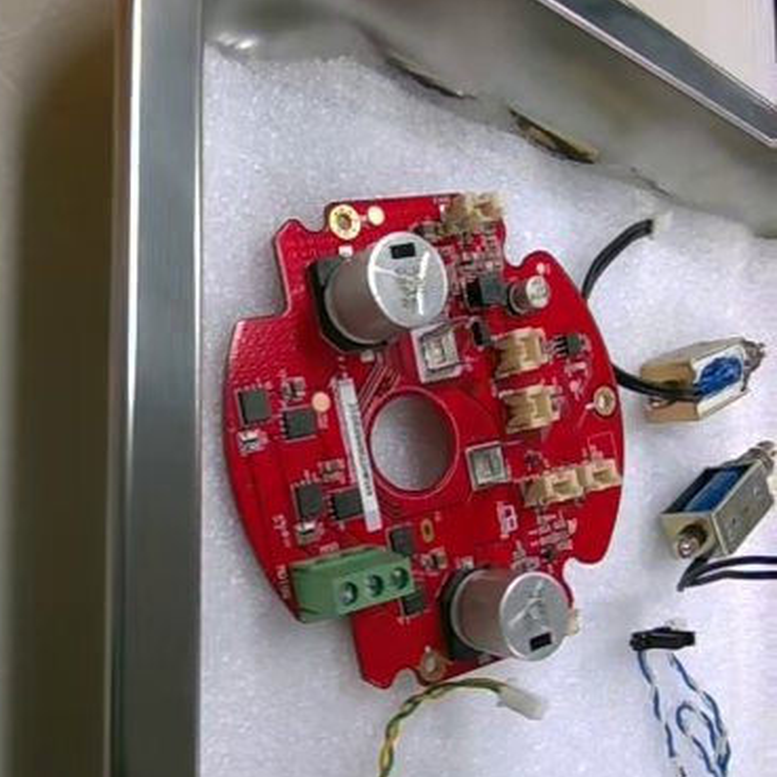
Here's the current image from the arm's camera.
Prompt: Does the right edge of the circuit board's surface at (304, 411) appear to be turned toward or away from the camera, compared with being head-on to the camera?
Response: Away.

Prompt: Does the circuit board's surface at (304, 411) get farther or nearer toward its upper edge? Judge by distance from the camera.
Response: Farther.

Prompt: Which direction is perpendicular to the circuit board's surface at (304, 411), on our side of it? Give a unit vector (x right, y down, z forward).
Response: [0.62, -0.16, -0.77]

